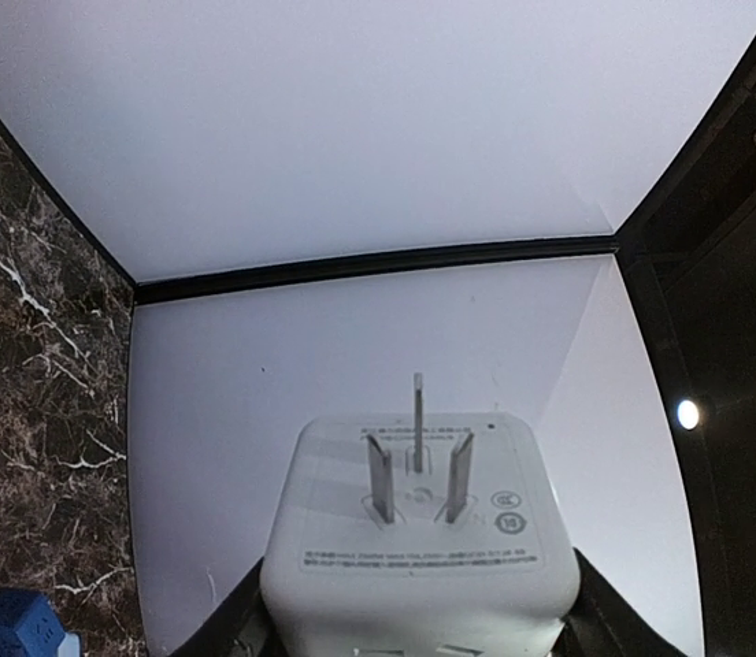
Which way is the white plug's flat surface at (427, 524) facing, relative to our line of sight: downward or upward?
upward
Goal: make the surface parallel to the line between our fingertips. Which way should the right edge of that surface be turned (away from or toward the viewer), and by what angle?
turn it 3° toward the viewer
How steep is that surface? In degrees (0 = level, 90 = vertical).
86°
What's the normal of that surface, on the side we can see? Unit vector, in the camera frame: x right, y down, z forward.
(-0.02, -0.87, -0.49)
